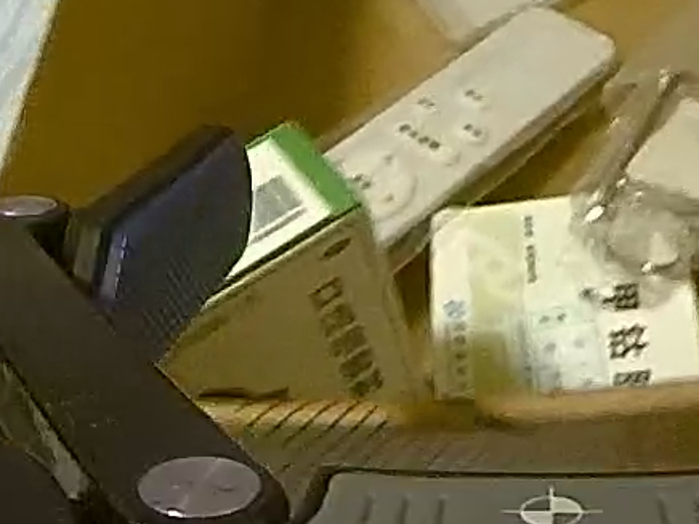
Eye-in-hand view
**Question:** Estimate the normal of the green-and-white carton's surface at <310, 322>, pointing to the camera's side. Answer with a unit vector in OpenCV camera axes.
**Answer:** (0.58, 0.54, -0.61)

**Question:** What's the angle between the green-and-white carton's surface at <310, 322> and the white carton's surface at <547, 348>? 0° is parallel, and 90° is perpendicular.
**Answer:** 78°

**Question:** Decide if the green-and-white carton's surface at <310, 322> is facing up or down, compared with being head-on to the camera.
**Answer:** down

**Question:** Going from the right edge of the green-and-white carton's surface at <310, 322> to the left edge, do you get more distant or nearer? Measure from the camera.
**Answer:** nearer

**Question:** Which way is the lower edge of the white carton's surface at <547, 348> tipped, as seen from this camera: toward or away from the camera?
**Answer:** toward

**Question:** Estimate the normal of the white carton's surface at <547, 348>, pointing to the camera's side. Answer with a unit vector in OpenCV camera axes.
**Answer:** (-0.07, -0.51, -0.86)

